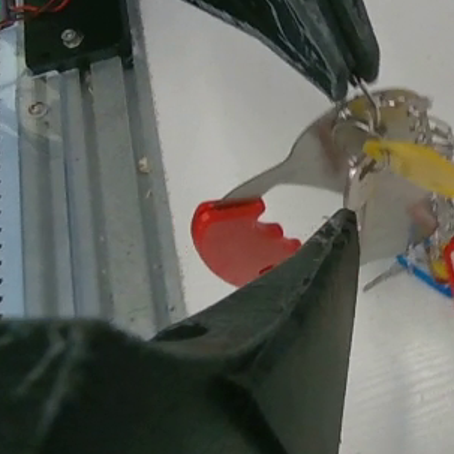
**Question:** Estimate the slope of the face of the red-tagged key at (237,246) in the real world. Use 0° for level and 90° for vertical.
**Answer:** 77°

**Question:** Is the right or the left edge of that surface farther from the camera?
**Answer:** right

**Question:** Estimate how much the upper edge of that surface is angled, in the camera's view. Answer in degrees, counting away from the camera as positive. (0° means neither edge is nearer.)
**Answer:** -53

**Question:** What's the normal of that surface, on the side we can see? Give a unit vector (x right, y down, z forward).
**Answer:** [0.15, 0.77, -0.62]

